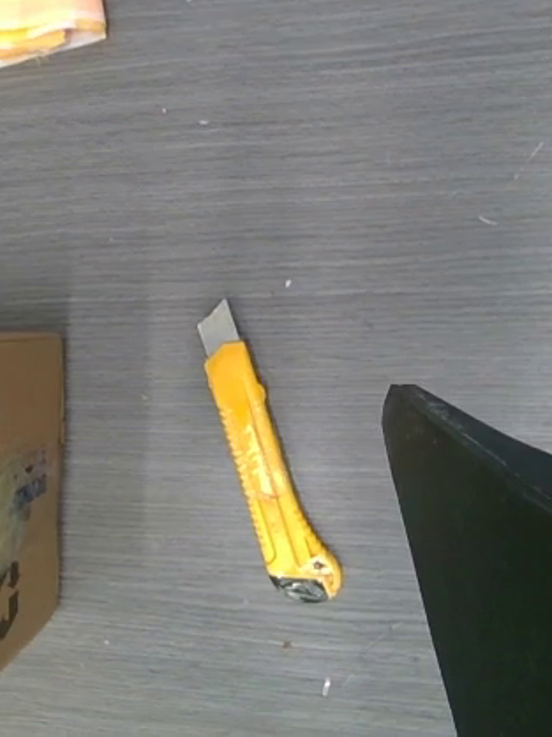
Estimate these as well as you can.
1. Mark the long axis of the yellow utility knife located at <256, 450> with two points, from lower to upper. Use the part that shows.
<309, 606> and <207, 306>
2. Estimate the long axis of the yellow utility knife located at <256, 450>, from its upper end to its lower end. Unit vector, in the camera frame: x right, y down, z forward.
x=0.33, y=0.95, z=0.01
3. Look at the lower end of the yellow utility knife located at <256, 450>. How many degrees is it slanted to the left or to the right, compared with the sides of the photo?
Right by 19°
